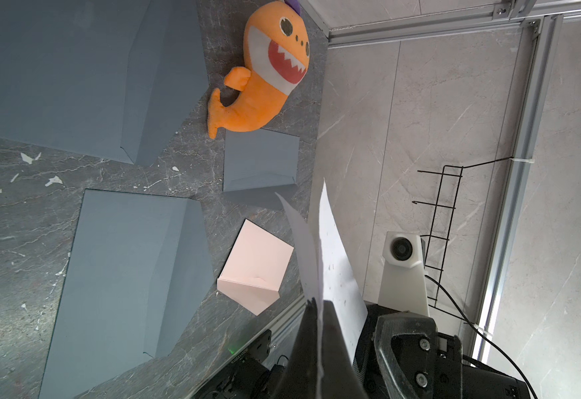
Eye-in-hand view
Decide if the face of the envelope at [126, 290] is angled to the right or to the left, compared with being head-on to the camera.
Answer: To the right.
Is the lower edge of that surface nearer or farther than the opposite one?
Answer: Farther.
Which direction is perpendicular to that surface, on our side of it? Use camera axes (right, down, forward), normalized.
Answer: x=0.81, y=0.19, z=-0.56
